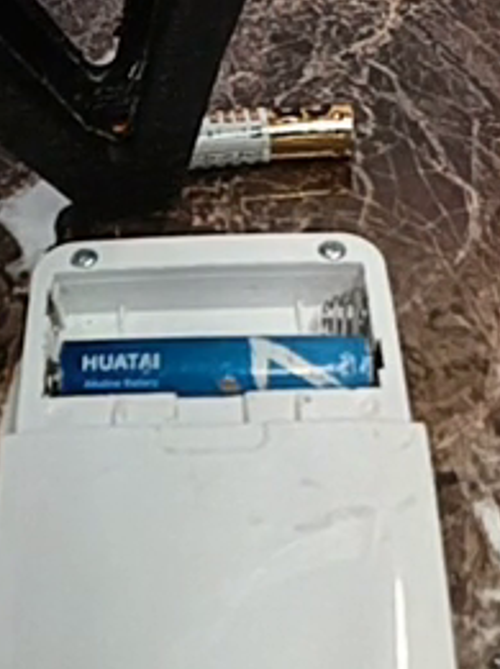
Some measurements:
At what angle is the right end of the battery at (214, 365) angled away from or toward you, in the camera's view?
toward me by 2 deg
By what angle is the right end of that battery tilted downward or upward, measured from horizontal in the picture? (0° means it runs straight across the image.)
upward by 2 deg
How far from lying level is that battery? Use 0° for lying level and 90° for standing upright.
1 deg
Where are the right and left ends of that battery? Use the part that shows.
(375, 362) and (54, 371)
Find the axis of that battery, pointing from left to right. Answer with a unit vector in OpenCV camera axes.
(1.00, -0.03, 0.00)
